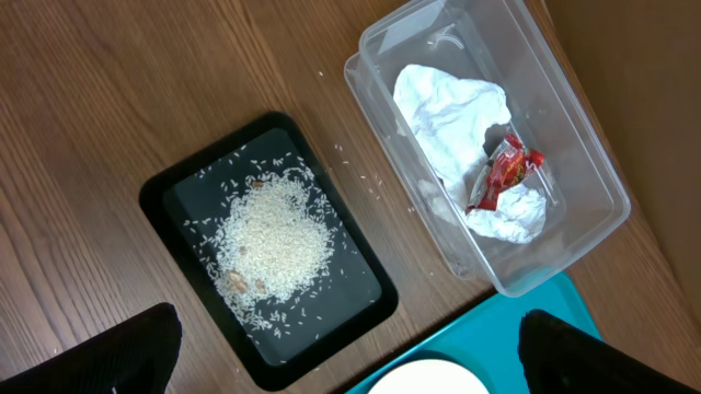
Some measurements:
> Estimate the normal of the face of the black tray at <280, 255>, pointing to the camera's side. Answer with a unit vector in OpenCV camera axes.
(0.16, -0.02, -0.99)
